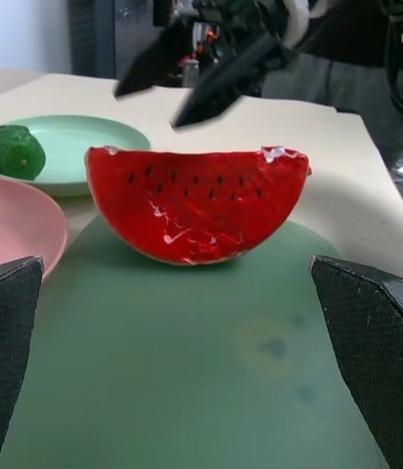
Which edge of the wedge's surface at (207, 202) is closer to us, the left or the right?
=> the left edge
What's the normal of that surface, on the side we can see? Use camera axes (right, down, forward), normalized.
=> x=0.13, y=0.16, z=-0.98
